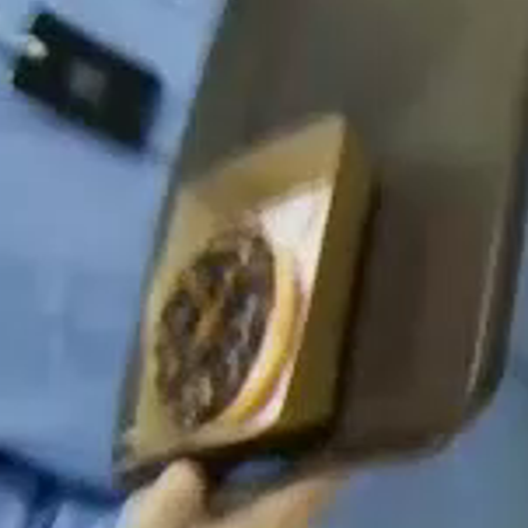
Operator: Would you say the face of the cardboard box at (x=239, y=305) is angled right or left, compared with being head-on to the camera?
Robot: left
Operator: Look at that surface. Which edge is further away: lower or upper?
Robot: the upper edge
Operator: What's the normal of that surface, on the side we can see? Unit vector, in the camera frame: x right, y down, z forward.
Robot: x=-0.75, y=-0.40, z=-0.53
